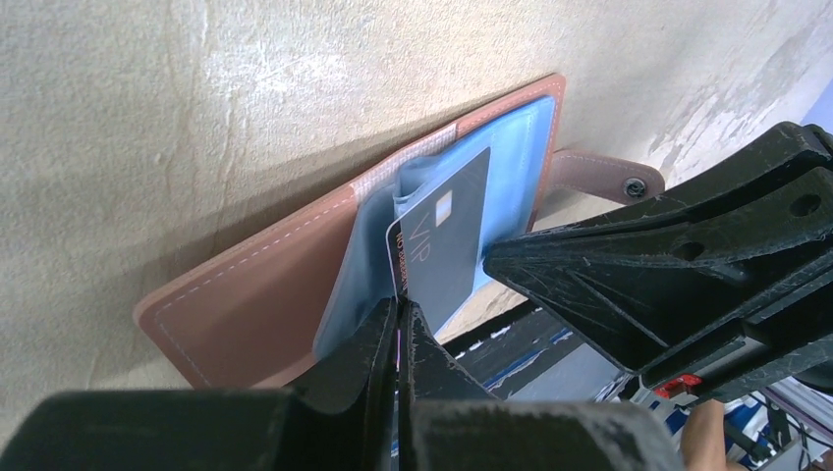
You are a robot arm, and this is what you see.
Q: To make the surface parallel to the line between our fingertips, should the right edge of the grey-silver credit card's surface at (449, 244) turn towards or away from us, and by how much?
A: turn it towards us by 49 degrees
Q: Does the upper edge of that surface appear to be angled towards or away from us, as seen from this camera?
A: towards
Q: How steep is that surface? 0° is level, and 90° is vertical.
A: 12 degrees
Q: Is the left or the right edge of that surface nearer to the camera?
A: left
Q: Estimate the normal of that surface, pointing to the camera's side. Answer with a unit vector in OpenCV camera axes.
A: x=0.75, y=0.44, z=-0.50
